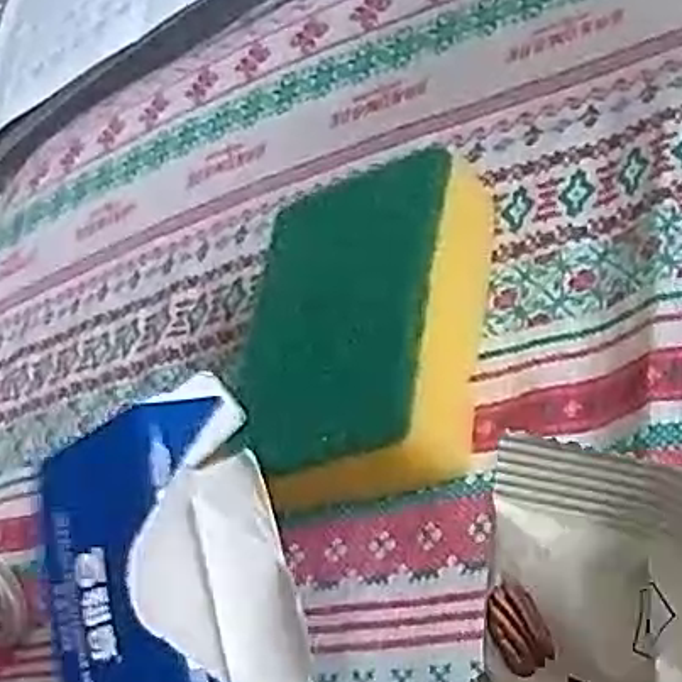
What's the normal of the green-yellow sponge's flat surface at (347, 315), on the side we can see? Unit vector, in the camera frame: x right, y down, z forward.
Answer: [-0.61, -0.47, -0.64]
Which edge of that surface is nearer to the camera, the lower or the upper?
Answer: the lower edge
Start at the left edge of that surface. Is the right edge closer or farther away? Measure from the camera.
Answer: closer
